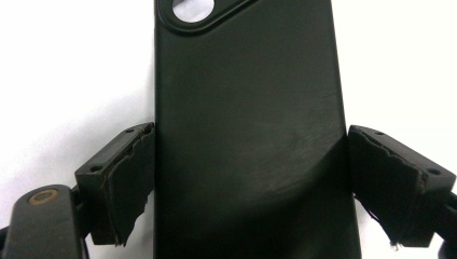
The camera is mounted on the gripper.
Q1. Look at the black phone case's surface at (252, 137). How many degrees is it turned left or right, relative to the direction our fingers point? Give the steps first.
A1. Normal (right, down, forward): [-0.04, -0.14, -0.99]
Fingers: [0.00, -0.30, 0.95]
Result: left by 3 deg

